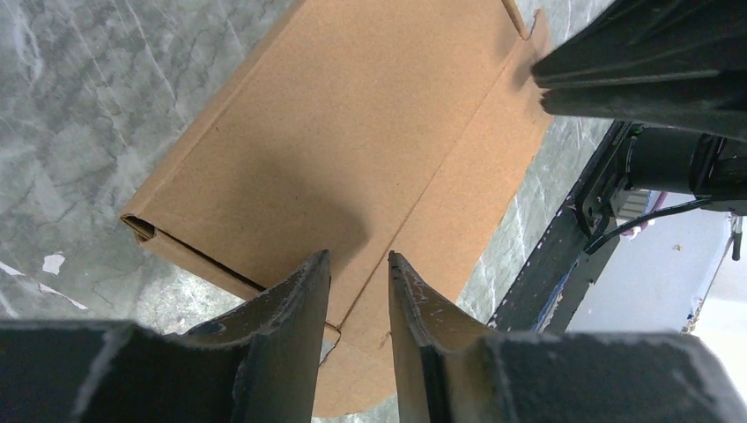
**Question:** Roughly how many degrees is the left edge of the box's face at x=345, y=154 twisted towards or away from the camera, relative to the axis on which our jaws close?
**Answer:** towards the camera by 34°

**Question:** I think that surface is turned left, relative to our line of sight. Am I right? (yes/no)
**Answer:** no

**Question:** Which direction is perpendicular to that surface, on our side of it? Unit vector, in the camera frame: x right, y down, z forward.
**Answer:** (0.56, 0.15, -0.82)

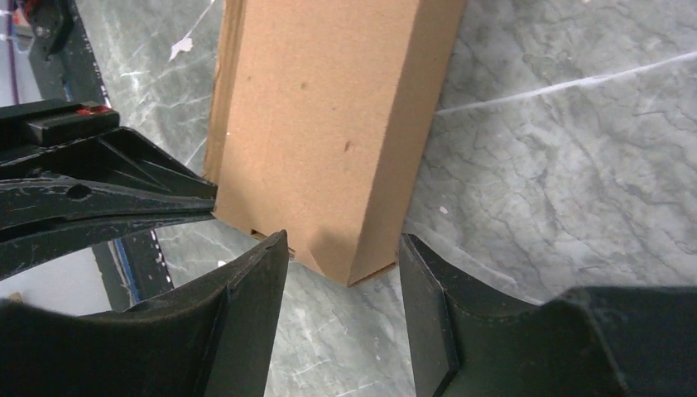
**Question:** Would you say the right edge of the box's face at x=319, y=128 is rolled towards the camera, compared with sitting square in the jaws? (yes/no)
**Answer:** yes

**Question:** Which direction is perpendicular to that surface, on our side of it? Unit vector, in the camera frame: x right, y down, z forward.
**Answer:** (-0.53, 0.08, -0.84)

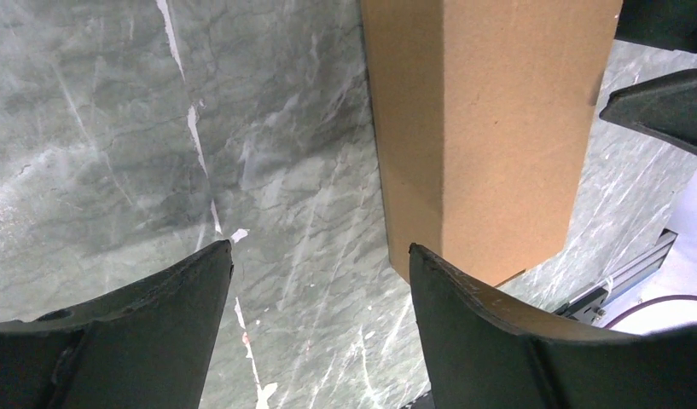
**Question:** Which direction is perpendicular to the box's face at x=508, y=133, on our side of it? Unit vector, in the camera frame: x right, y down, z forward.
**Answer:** (0.45, 0.46, -0.76)

